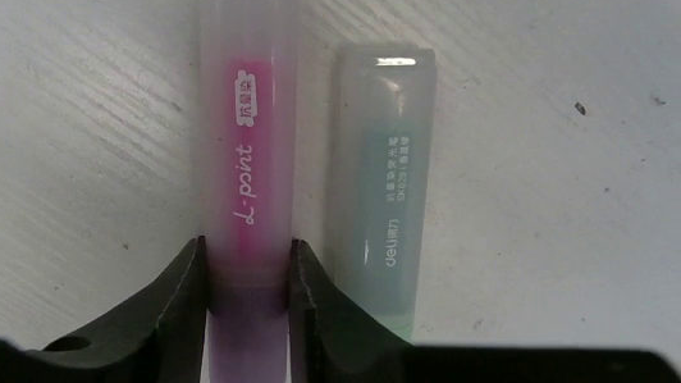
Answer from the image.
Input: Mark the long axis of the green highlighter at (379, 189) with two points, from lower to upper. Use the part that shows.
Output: (371, 334) and (386, 43)
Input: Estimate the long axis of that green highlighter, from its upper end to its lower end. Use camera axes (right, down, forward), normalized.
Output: (-0.02, 0.95, 0.32)
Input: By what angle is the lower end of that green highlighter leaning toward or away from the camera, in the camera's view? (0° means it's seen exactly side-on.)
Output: away by 20 degrees
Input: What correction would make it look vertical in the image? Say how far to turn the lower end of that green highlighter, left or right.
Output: turn it right by 3 degrees
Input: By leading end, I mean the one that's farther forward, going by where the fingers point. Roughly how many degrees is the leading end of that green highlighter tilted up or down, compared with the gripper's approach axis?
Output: up by 58 degrees
